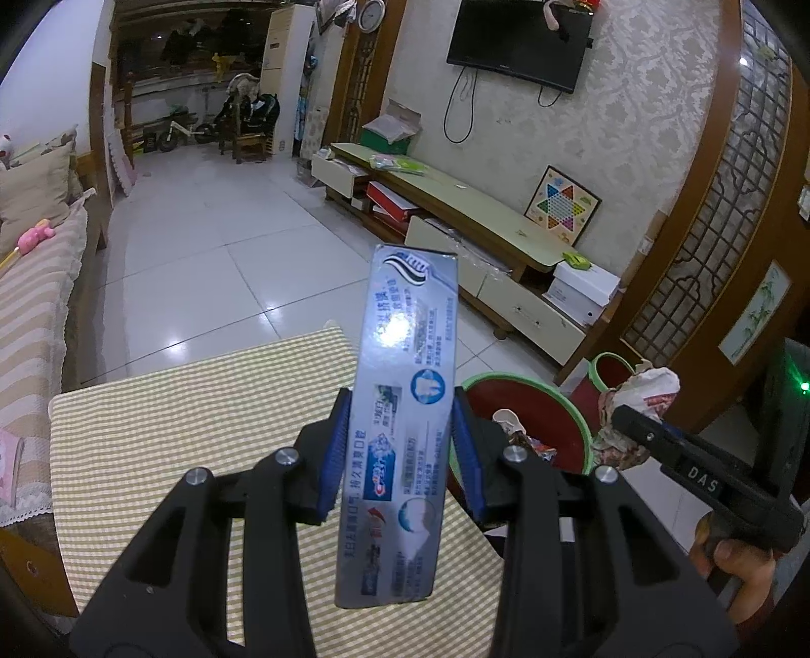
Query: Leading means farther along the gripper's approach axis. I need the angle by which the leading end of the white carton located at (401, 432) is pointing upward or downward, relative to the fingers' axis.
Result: 52° upward.
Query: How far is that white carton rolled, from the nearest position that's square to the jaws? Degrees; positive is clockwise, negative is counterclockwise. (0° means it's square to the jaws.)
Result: 7
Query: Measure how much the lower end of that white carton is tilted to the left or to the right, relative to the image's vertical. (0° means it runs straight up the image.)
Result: 6° to the left.
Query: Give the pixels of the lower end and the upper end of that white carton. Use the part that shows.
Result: (382, 612) and (418, 247)
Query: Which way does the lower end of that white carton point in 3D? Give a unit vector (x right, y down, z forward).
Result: x=-0.09, y=0.93, z=-0.35
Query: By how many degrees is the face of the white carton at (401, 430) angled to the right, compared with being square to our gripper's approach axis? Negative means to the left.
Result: 7
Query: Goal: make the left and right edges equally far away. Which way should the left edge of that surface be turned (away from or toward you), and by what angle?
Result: Turn it 6° away from me.
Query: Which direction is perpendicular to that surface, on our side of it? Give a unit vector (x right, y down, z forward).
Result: x=0.12, y=-0.34, z=-0.93
